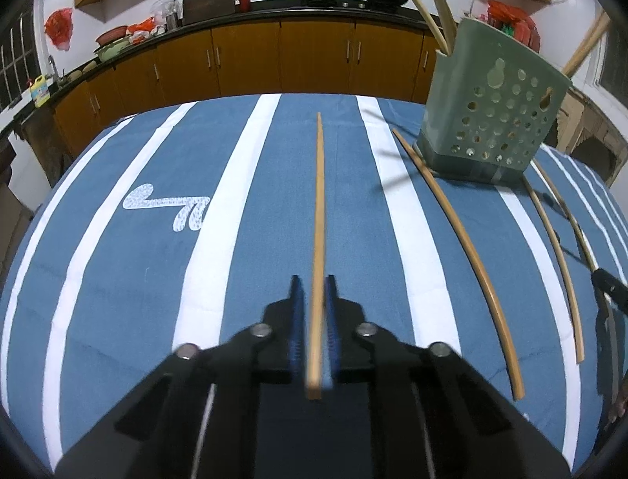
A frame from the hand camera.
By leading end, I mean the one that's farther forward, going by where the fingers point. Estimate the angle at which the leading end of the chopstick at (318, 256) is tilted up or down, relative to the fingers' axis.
36° up
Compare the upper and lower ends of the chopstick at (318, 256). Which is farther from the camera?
upper
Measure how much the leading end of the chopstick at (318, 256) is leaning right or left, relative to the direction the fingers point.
3° right
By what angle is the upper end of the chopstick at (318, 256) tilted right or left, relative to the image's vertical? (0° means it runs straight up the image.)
1° right
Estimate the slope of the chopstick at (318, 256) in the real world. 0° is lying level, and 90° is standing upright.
1°
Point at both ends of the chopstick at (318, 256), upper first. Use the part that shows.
(321, 112) and (314, 399)
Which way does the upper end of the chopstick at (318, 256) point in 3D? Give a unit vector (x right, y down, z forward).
[0.03, -0.81, 0.58]
